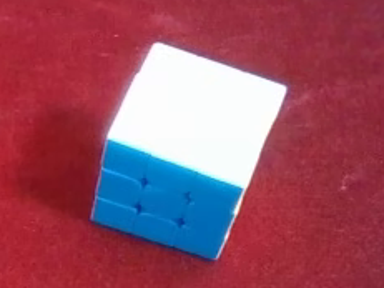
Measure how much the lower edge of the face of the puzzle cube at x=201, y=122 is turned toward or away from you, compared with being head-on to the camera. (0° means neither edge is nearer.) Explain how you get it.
Normal (right, down, forward): [0.21, -0.62, -0.76]
Result: 40° toward.
